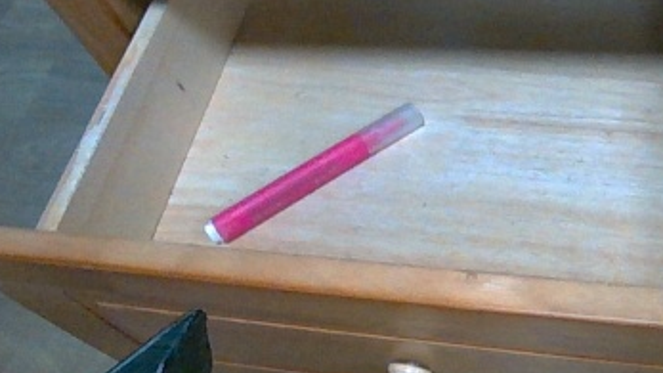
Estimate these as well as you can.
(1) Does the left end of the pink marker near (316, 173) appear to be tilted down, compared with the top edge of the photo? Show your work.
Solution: Ends: left (209, 238); right (418, 111)
Result: Yes
